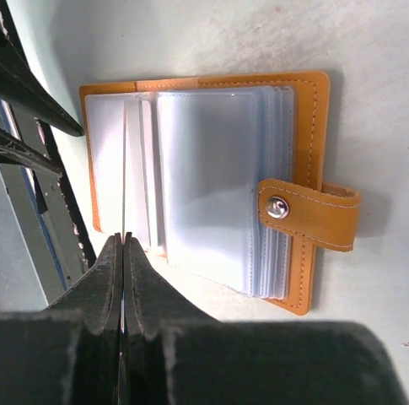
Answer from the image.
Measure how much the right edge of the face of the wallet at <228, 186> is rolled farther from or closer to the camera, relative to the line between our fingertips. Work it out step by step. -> Normal (right, down, forward): (-0.63, 0.27, -0.73)
Line between the fingertips: (0.98, 0.00, 0.21)
Result: closer by 51°
